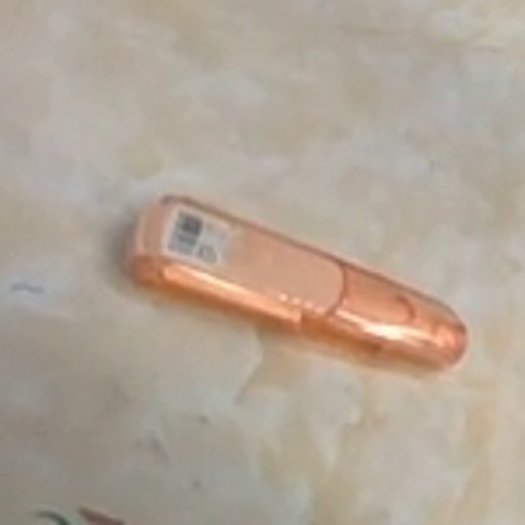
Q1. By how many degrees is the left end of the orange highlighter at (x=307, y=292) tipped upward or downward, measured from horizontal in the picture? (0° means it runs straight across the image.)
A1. 19° upward.

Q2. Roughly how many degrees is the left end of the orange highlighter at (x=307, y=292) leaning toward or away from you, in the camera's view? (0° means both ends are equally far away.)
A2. 13° toward me.

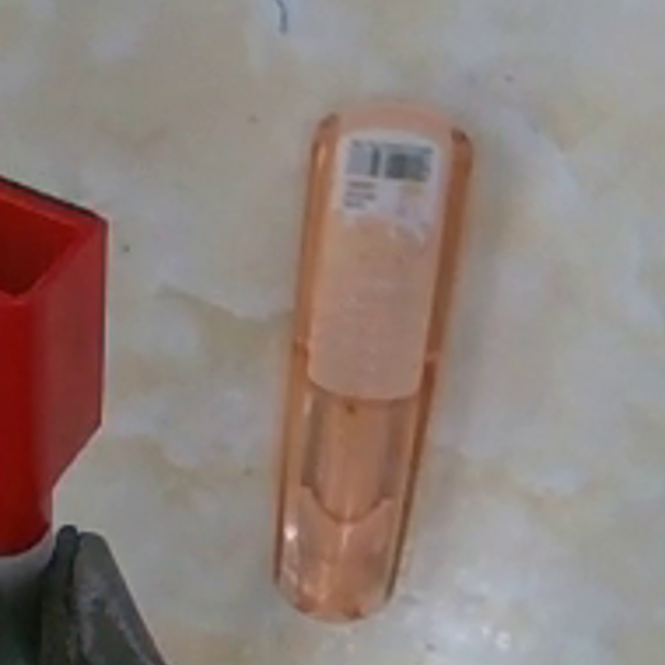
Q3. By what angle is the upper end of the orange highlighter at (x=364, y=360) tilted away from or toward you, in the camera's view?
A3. 0°.

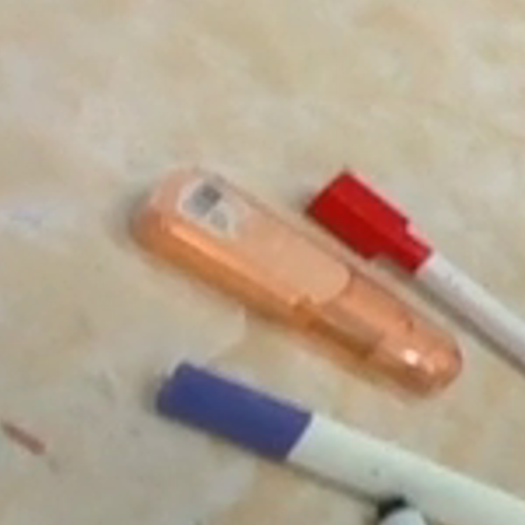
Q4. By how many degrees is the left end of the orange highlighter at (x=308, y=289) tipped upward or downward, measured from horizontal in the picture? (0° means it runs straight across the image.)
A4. 31° upward.

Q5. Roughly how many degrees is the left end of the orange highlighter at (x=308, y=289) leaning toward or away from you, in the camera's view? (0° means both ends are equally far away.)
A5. 7° toward me.

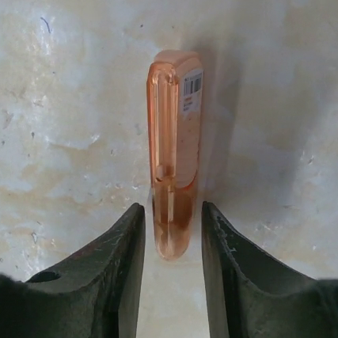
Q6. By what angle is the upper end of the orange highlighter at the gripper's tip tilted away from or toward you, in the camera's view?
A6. 32° toward me.

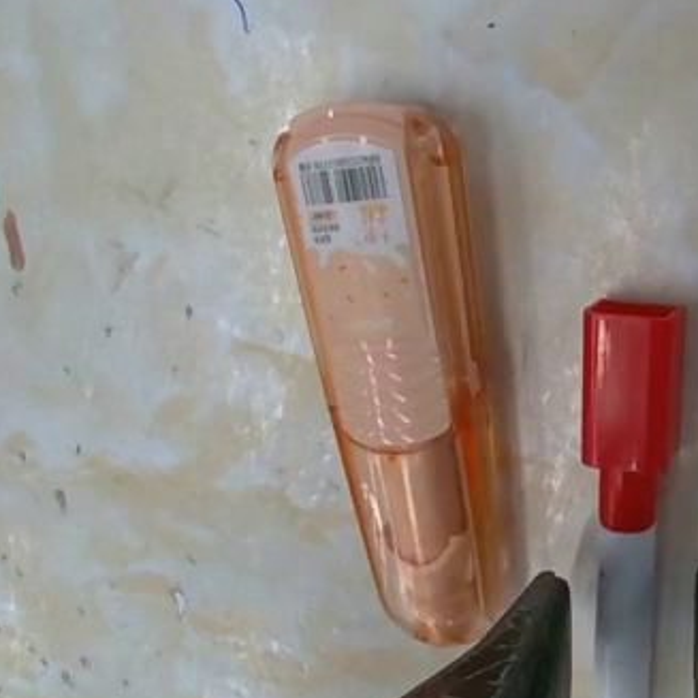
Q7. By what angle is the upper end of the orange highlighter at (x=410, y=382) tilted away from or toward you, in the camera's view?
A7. 15° toward me.

